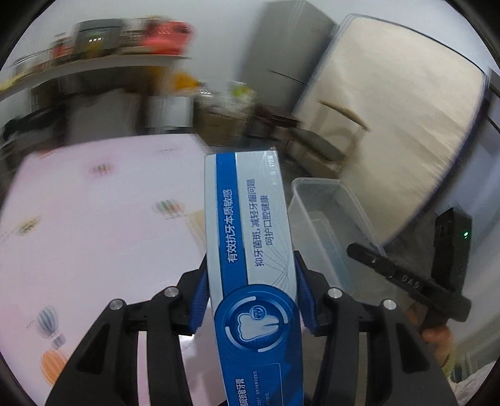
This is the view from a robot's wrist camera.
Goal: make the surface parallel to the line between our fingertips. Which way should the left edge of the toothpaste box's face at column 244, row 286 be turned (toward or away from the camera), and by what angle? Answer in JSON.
{"turn": "none", "degrees": 0}
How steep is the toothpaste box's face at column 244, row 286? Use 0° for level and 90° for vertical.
31°.
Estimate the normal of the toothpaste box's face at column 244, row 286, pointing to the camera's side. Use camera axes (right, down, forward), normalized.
[0.01, -0.40, -0.92]
